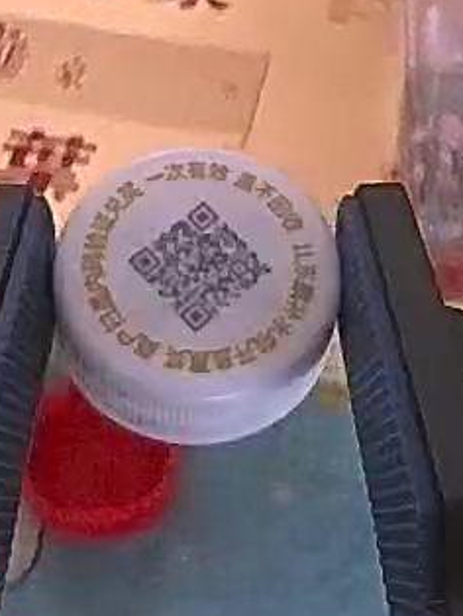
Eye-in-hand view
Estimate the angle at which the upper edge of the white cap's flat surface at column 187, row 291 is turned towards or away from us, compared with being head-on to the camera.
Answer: away by 21 degrees
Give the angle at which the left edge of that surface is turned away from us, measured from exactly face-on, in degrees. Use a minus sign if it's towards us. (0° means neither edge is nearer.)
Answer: 2
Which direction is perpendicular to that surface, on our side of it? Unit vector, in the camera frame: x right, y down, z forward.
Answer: x=-0.01, y=-0.35, z=-0.94
